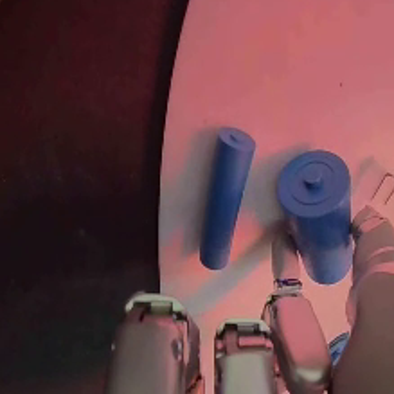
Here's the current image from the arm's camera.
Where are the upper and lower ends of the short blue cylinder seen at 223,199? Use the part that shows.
240,131 and 211,268
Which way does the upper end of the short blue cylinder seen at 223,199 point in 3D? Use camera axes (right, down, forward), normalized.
(0.14, -0.81, -0.57)
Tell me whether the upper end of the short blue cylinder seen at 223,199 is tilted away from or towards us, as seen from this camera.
towards
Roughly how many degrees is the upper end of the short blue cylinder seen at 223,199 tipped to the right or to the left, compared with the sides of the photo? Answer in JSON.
{"direction": "right", "degrees": 12}
